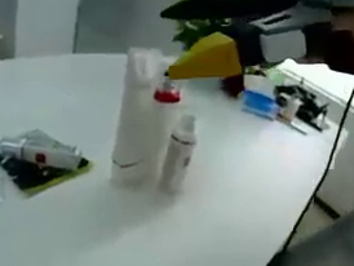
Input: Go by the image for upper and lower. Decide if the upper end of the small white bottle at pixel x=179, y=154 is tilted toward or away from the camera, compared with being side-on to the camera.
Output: Toward
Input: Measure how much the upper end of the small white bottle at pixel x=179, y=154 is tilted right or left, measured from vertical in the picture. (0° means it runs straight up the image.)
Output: Right by 15°
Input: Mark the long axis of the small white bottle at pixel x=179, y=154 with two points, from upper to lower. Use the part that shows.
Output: x=189, y=114 and x=168, y=193
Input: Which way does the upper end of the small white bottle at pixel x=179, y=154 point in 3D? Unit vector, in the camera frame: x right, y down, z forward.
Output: [0.23, -0.91, -0.33]
